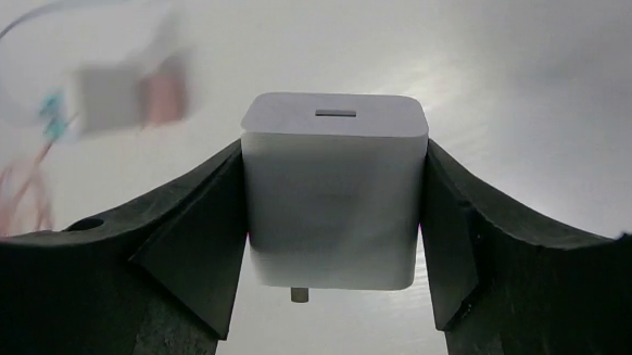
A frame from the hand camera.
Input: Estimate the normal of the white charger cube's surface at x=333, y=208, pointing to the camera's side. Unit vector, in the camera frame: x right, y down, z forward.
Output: x=-0.10, y=0.51, z=-0.85
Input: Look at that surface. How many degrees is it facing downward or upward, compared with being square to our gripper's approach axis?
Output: Upward by 31 deg.
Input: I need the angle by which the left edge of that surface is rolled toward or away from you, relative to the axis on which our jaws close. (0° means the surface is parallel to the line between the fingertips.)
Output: Away from me by 1 deg.
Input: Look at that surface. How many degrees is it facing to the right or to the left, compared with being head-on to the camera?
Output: To the left by 5 deg.
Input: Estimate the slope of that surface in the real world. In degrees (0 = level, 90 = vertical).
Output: 34 deg.
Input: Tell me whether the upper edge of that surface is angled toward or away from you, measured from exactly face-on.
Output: Toward me.
